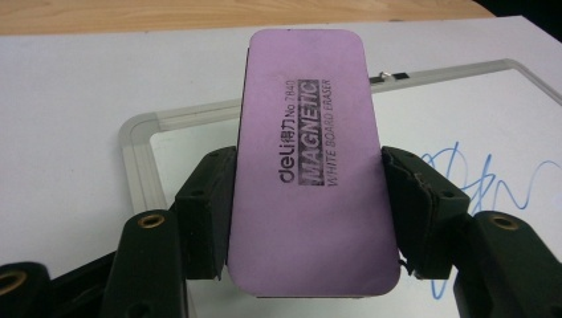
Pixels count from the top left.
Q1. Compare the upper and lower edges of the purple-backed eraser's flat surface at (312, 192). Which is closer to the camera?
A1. lower

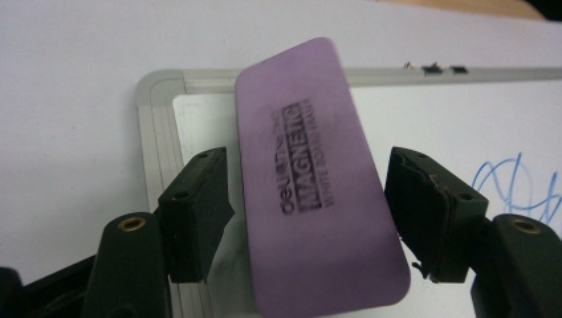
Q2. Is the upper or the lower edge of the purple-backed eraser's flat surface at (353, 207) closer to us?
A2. lower

